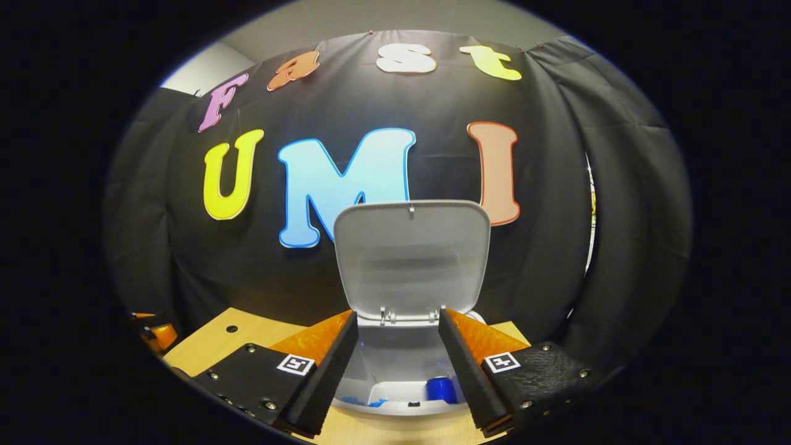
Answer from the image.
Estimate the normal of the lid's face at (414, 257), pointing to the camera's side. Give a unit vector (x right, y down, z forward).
[-0.06, 0.30, -0.95]
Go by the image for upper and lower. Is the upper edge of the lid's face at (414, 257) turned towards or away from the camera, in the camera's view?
towards the camera
